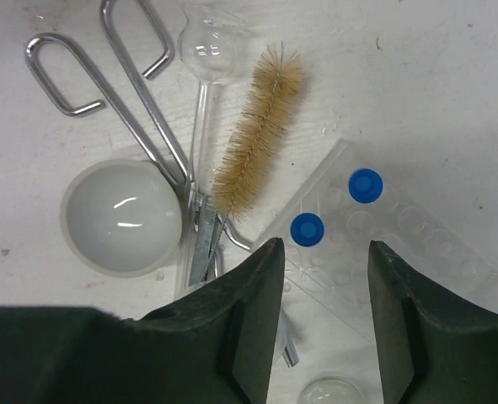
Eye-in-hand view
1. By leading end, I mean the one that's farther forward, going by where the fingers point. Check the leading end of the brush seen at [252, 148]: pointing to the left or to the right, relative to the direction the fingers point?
to the right
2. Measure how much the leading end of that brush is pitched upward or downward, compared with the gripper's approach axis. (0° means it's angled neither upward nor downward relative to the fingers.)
40 degrees upward
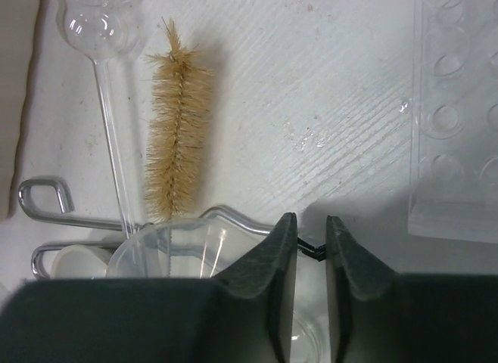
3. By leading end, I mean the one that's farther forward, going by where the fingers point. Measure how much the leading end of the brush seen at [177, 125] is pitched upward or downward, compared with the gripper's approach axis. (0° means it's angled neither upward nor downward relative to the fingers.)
47 degrees upward
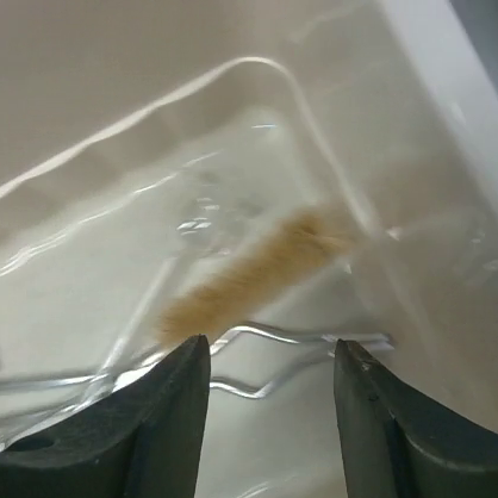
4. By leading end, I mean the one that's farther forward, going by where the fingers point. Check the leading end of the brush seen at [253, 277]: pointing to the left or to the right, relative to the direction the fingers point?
to the right
